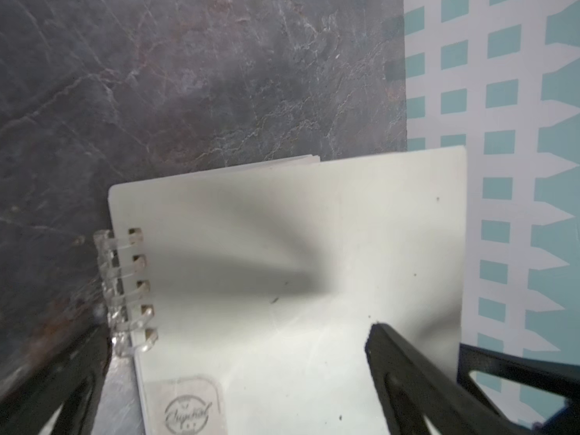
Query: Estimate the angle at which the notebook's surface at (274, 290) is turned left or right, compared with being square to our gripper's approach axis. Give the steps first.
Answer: Normal (right, down, forward): (0.37, 0.21, -0.91)
Fingers: (-0.18, -0.52, 0.83)
Result: right by 10°
